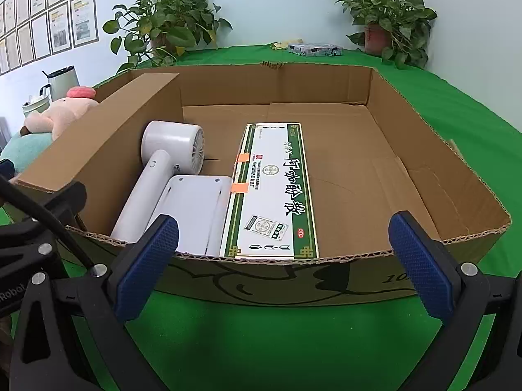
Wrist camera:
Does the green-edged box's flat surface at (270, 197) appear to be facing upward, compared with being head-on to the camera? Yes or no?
yes
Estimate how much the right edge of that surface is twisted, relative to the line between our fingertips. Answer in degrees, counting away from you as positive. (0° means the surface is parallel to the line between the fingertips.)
-1
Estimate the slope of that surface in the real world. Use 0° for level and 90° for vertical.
2°
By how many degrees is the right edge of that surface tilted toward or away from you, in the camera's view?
3° toward
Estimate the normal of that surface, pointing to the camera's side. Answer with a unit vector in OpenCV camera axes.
[-0.06, -0.72, -0.69]
